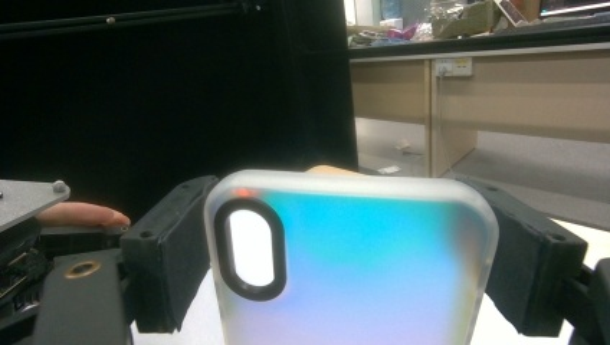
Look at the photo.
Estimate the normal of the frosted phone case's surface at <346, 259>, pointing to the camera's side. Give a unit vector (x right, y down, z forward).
(-0.09, 0.32, -0.94)

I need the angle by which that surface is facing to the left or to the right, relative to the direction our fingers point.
5° left.

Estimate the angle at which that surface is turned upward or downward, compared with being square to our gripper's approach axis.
1° down.

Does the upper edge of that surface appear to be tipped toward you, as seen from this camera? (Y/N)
Y

